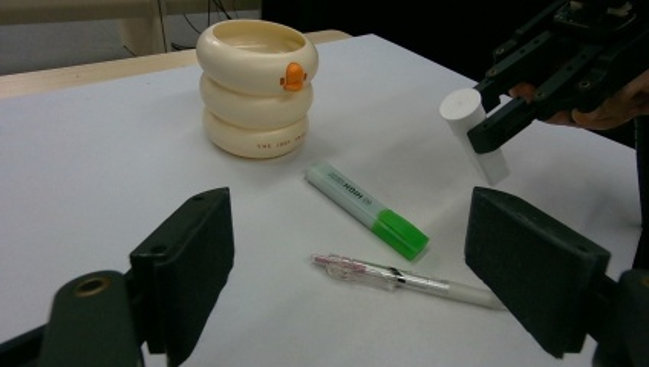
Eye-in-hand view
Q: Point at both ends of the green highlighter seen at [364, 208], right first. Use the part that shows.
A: [421, 251] and [310, 166]
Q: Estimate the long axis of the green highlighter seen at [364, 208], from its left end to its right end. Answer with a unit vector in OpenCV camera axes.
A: x=0.71, y=0.55, z=-0.43
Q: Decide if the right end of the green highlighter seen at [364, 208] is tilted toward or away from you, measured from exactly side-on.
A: Toward me.
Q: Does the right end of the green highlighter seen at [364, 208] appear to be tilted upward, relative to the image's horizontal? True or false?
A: False.
